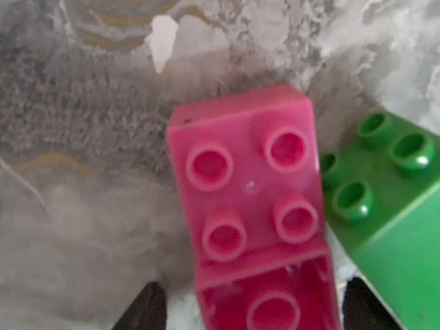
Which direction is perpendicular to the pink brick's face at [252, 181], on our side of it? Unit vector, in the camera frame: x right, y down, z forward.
[0.06, 0.35, -0.93]
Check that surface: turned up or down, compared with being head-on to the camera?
Down
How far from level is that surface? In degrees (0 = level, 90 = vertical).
2°
